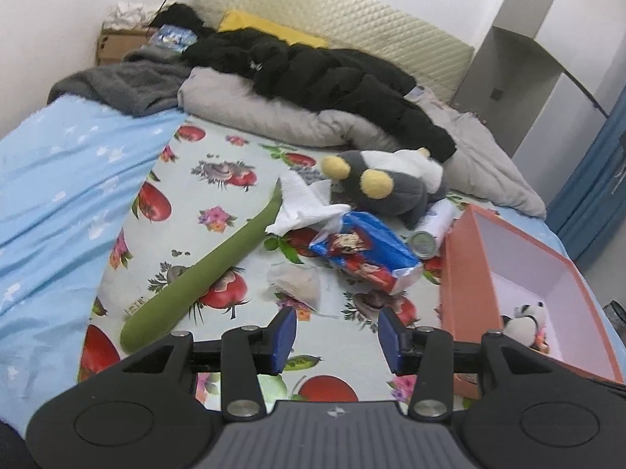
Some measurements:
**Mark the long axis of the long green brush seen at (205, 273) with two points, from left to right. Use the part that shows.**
(123, 350) and (292, 200)

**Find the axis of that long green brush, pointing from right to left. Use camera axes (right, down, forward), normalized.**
[-0.41, 0.46, -0.79]

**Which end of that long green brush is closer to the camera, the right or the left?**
the left end

